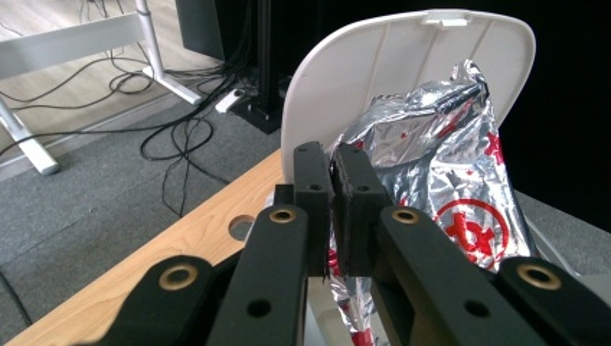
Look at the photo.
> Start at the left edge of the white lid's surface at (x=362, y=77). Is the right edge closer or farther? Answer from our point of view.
Farther
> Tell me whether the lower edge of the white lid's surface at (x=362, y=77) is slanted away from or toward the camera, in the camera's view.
Away from the camera
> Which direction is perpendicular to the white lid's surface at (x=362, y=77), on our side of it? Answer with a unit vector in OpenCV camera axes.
(0.35, 0.69, -0.63)
